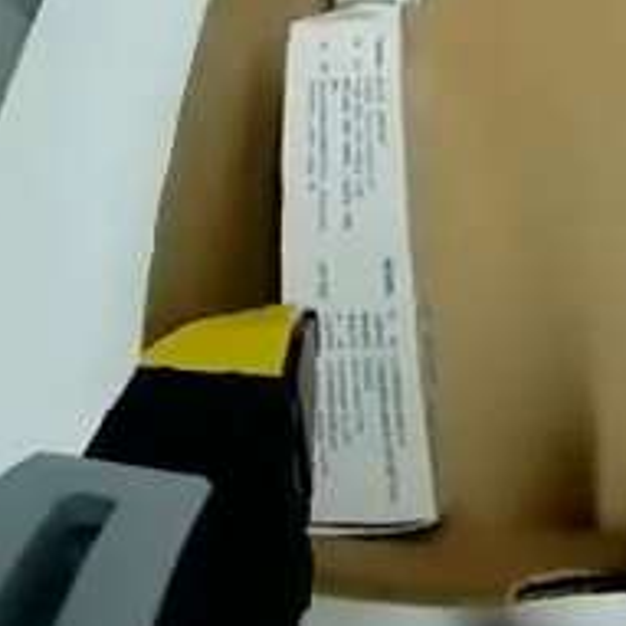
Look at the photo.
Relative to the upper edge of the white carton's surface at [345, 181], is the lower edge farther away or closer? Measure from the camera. Closer
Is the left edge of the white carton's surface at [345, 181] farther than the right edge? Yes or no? Yes
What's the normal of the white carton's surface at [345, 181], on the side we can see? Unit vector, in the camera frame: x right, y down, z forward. (-0.25, -0.18, -0.95)
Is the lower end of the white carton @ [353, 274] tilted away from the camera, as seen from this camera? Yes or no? No
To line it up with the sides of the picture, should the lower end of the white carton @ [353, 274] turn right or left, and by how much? Turn it 6 deg left
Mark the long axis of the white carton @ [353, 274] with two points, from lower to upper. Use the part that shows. [390, 532] and [334, 11]
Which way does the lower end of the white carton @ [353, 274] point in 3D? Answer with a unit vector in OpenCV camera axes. (0.06, 0.97, -0.25)
